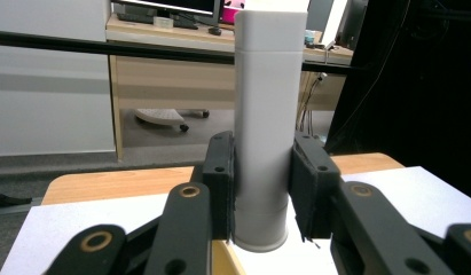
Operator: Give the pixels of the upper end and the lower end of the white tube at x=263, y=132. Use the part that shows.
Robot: x=273, y=10 and x=254, y=251
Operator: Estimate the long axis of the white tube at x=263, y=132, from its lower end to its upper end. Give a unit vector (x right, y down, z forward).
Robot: (0.04, -0.96, -0.29)
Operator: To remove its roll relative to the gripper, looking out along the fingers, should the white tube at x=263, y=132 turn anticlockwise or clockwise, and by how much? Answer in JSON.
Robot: {"turn": "anticlockwise", "degrees": 2}
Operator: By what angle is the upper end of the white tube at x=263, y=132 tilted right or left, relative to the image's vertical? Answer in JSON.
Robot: {"direction": "right", "degrees": 4}
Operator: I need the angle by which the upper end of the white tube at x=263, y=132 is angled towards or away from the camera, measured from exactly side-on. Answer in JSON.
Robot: {"direction": "towards", "degrees": 19}
